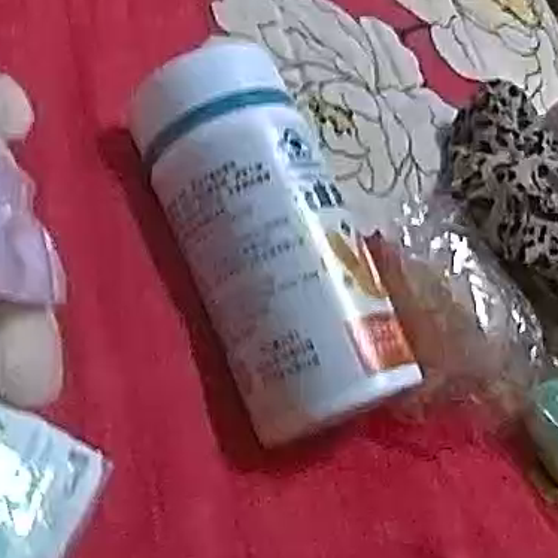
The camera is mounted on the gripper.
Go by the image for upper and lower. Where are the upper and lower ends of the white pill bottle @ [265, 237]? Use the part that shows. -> [184, 53] and [338, 425]
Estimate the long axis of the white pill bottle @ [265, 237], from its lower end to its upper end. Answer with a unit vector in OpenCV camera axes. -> (-0.37, -0.91, 0.21)
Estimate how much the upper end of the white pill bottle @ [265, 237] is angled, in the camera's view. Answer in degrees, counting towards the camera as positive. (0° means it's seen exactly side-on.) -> -15
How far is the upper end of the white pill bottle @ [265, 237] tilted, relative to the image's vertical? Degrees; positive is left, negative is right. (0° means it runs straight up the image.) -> 23
